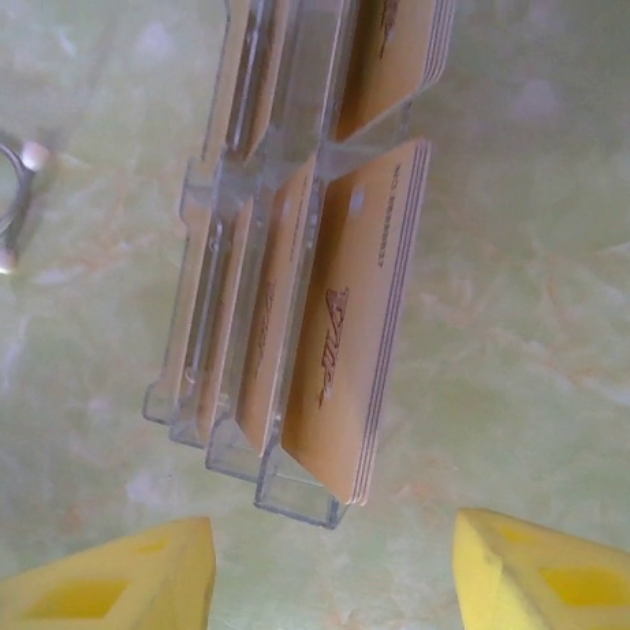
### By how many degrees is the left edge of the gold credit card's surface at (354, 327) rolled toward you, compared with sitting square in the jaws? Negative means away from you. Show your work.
Normal (right, down, forward): [-0.88, -0.18, -0.43]
Line between the fingertips: [1.00, -0.03, -0.03]
Result: -60

